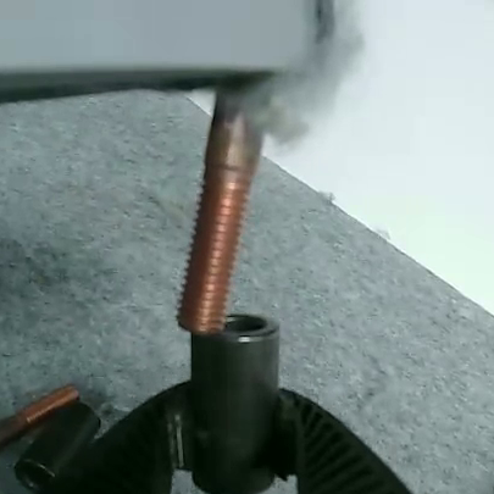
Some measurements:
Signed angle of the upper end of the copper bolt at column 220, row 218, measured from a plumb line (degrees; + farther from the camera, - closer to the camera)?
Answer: 17
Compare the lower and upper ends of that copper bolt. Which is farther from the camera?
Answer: lower
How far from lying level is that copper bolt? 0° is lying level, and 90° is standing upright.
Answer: 71°
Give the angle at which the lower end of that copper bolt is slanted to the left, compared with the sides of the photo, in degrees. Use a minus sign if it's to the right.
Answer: 11
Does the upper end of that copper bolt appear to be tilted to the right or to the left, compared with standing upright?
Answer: left
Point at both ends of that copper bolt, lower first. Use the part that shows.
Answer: column 198, row 333 and column 244, row 97
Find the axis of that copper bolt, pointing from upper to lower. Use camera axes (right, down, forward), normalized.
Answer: (-0.21, 0.95, 0.25)
